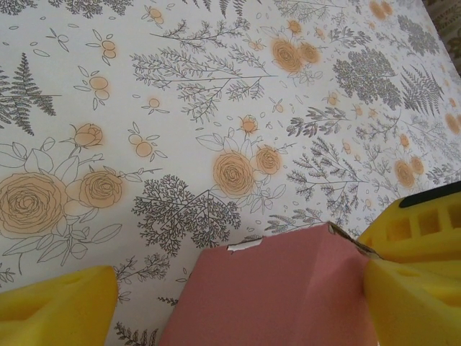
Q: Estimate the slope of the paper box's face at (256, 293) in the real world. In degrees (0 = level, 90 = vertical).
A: 90 deg
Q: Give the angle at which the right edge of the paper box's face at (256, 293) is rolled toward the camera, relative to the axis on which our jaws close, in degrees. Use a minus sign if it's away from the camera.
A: 48
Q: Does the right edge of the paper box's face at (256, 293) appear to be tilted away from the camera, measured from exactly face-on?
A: No
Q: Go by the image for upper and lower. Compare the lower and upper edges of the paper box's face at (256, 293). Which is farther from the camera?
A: Upper
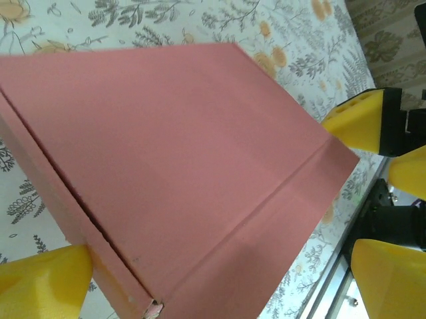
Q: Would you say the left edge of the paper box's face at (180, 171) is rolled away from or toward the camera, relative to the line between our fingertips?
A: Toward
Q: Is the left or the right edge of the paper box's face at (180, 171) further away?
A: Right
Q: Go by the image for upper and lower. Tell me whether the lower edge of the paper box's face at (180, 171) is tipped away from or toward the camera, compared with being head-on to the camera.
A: Toward
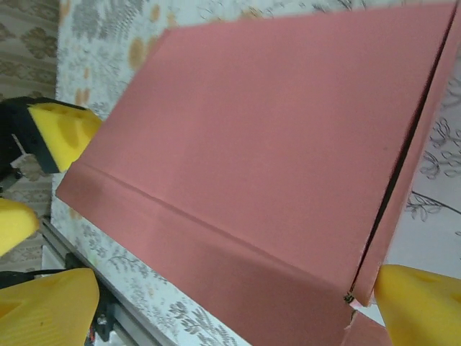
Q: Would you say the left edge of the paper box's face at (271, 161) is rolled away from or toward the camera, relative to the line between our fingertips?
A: Away
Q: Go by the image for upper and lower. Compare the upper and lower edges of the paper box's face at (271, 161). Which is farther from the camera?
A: Upper
